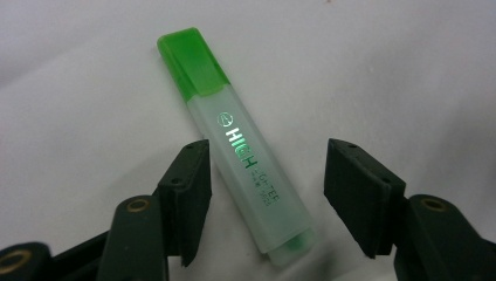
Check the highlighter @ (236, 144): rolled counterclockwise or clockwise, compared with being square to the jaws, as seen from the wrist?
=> CCW.
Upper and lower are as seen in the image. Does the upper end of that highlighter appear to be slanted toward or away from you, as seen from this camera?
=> Away.
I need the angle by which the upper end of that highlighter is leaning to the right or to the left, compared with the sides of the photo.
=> 28° left.
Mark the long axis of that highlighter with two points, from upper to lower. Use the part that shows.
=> (176, 29) and (296, 258)
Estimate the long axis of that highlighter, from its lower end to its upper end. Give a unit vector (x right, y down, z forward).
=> (-0.46, -0.84, 0.28)
